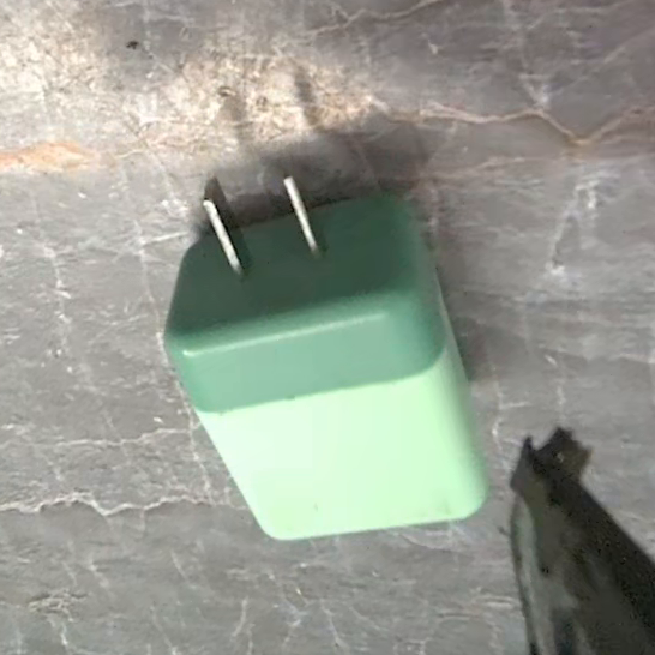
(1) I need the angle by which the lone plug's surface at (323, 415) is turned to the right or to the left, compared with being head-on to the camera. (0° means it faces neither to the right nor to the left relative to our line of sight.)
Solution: 1° left.
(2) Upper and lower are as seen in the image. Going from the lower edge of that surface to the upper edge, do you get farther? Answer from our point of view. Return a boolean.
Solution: False
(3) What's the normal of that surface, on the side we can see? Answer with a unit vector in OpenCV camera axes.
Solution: (-0.01, 0.65, -0.76)
